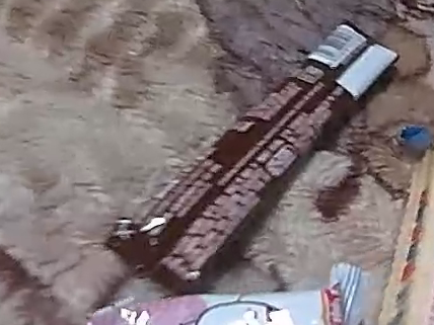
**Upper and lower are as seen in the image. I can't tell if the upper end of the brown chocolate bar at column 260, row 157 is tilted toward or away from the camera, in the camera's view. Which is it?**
Away.

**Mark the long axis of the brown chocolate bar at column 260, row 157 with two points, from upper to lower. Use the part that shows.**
column 377, row 34 and column 143, row 281

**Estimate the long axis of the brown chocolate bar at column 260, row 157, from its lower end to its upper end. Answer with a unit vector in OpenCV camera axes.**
(0.57, -0.56, 0.60)

